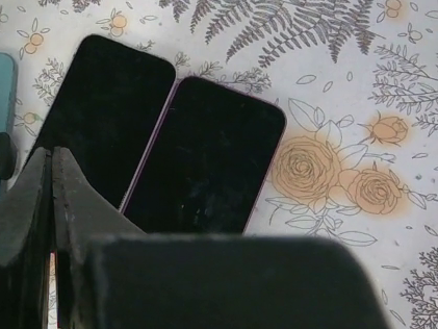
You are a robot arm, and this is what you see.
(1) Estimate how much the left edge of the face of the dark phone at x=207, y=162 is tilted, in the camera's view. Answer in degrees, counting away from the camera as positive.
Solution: -7
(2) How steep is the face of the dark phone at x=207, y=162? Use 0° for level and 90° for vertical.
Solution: 2 deg
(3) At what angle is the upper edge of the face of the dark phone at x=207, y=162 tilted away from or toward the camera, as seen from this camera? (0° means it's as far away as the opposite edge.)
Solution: 4 deg away
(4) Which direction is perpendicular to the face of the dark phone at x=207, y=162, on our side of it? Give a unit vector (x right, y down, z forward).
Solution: x=0.14, y=-0.06, z=-0.99
